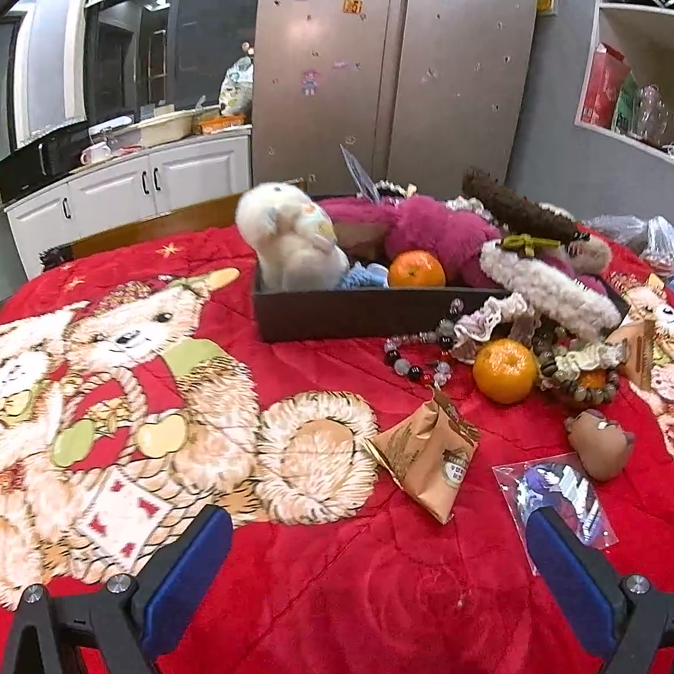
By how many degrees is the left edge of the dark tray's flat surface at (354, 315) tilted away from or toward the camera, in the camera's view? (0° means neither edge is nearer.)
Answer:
Toward by 7 degrees.
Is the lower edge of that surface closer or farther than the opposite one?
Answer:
Farther.
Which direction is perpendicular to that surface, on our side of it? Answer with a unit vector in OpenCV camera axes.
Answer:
x=0.06, y=0.64, z=-0.77
